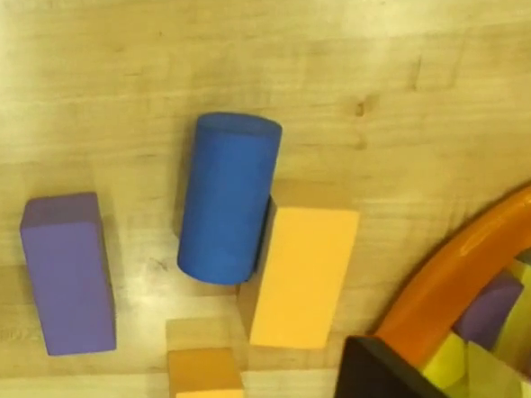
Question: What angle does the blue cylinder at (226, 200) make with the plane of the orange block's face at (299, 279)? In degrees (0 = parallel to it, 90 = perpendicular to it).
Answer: 1°

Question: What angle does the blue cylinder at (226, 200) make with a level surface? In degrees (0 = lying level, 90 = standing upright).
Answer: 1°

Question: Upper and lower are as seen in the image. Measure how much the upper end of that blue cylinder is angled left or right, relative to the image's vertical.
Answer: right by 8°

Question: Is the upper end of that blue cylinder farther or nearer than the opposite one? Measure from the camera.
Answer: nearer

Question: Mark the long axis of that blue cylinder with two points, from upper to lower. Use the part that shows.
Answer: (238, 113) and (214, 283)

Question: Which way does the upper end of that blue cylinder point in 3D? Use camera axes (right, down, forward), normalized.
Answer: x=0.13, y=-0.93, z=-0.34

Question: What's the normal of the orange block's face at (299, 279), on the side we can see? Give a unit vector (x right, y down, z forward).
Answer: x=0.19, y=0.37, z=-0.91

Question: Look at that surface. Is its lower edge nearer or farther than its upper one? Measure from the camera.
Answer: farther

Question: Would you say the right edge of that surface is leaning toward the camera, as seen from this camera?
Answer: no

